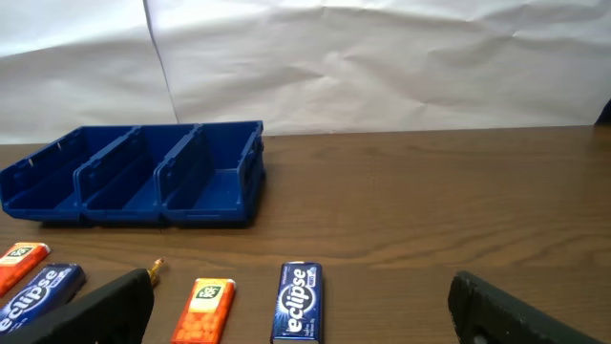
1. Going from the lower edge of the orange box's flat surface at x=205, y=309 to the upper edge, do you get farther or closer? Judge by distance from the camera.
farther
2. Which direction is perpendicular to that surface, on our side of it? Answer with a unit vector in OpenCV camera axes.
(-0.04, -0.86, -0.52)
